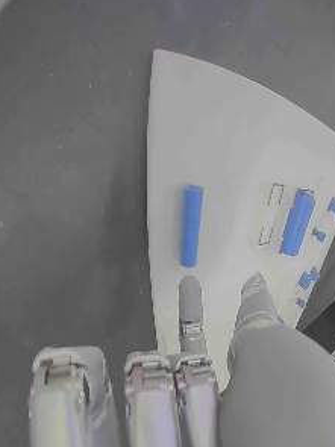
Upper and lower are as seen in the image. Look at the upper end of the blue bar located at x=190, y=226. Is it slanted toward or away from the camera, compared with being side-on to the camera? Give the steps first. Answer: Ends: upper x=194, y=185; lower x=188, y=267
Axis, lower to upper (right, down, forward): x=0.01, y=-0.92, z=-0.39
Result: Toward
